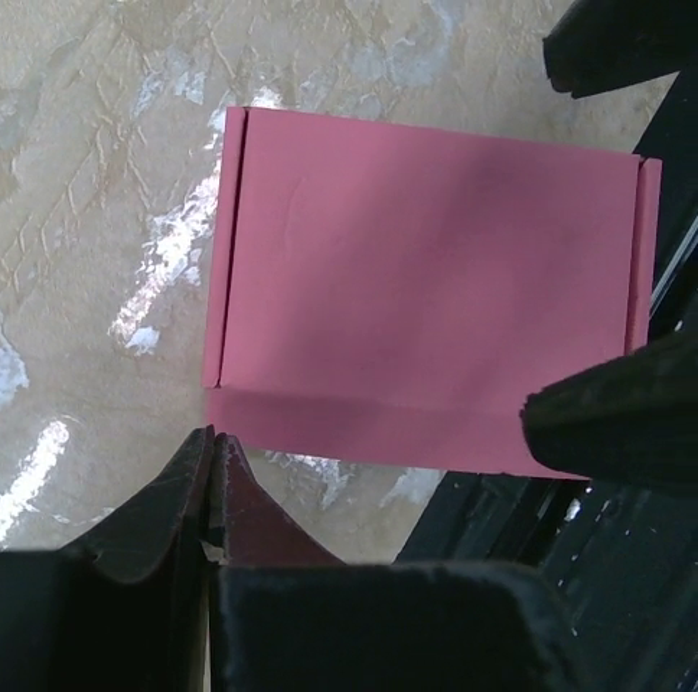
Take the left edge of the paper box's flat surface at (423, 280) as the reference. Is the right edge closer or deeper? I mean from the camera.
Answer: deeper
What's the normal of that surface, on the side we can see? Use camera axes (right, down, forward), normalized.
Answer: (0.21, -0.02, -0.98)
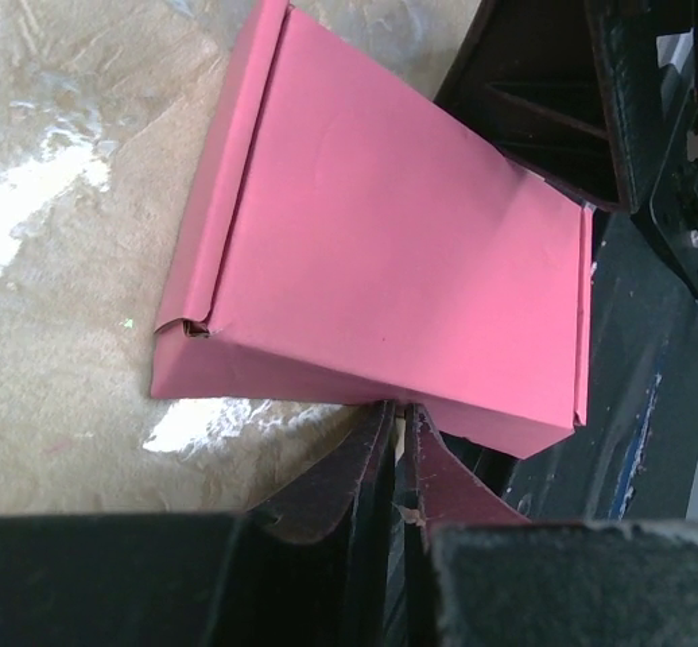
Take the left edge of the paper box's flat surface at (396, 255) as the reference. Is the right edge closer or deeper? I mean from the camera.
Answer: deeper
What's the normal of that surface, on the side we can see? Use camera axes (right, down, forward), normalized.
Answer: (0.50, -0.14, -0.85)
